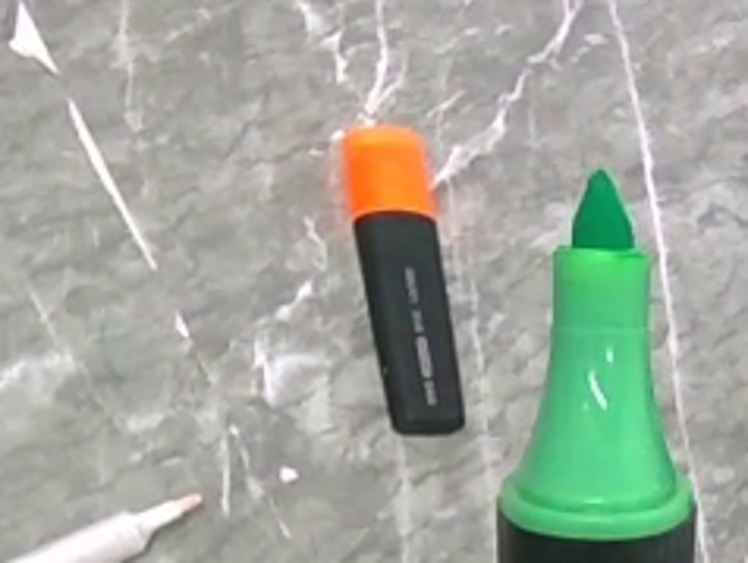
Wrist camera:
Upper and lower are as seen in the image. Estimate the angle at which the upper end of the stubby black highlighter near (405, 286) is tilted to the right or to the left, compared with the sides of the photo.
to the left by 8°
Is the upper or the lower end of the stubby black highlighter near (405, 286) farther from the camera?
the upper end
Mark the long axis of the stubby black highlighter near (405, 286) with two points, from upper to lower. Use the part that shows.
(382, 127) and (426, 434)
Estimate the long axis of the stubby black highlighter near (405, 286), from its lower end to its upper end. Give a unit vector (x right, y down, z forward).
x=-0.10, y=-0.88, z=0.47
